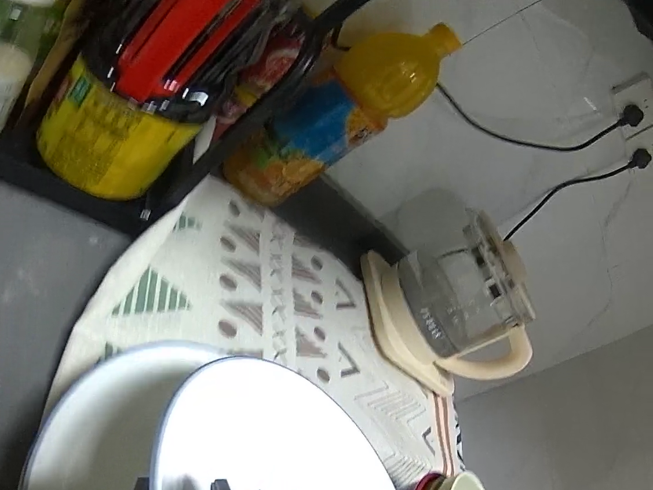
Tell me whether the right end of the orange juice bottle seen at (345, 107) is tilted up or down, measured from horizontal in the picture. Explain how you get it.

Ends: right (453, 31); left (240, 192)
Result: up

